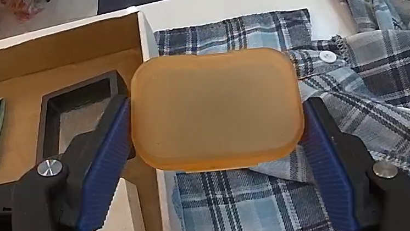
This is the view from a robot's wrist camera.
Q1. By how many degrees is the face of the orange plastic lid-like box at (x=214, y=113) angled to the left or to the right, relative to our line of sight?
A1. to the left by 2°

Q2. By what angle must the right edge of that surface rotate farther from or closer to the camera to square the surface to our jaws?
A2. turn it farther from the camera by 3°

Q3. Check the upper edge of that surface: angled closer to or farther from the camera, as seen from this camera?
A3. farther from the camera

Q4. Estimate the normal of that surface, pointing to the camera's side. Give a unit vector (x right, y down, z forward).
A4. [-0.07, -0.13, -0.99]

